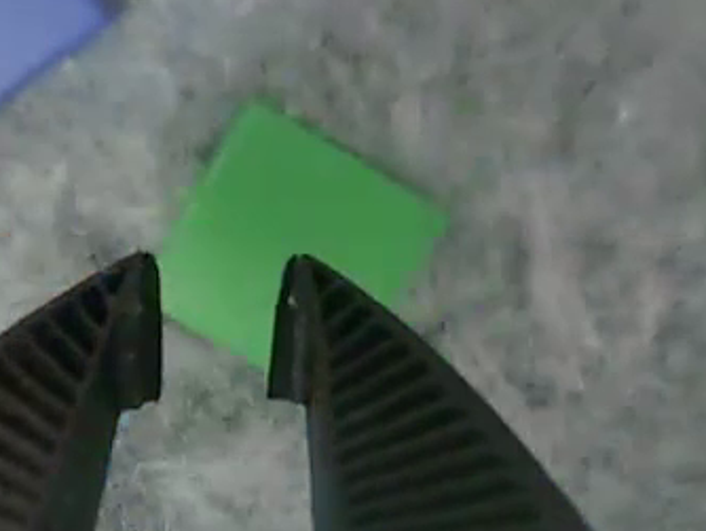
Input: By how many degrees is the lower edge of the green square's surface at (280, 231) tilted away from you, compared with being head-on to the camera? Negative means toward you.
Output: 13
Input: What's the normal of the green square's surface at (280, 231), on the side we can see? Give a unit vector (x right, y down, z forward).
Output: [0.19, 0.26, -0.95]
